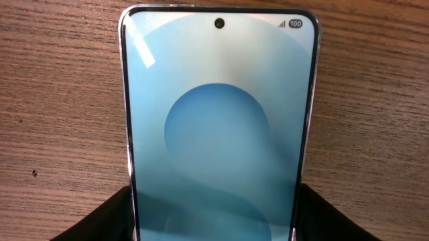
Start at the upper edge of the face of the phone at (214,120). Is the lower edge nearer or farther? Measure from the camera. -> farther
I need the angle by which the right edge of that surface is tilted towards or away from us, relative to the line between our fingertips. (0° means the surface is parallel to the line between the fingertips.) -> away by 2 deg
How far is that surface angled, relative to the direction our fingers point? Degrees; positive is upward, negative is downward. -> 14
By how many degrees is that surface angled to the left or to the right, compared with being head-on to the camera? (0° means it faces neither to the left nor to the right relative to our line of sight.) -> right by 2 deg
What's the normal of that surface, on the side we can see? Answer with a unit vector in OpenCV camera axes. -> (0.03, 0.21, -0.98)
